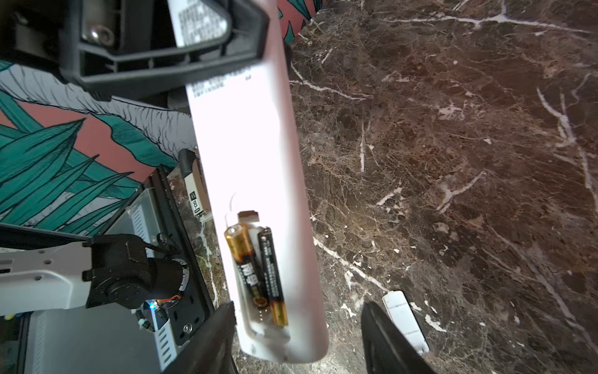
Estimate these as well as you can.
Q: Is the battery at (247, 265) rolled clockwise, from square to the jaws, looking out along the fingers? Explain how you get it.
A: Ends: upper (232, 225); lower (264, 308)
Axis, lower to upper (right, down, forward): x=-0.26, y=-0.92, z=-0.28
Fingers: x=-0.02, y=-0.43, z=0.90
Result: no
